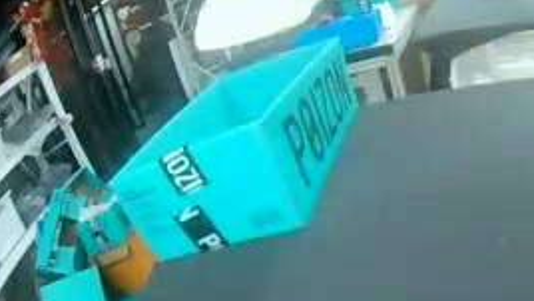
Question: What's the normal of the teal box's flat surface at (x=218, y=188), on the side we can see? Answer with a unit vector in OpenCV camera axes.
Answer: x=-0.31, y=0.48, z=-0.82

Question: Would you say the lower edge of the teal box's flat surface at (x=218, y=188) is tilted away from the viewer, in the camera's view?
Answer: yes

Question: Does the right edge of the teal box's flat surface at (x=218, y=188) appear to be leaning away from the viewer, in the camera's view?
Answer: no

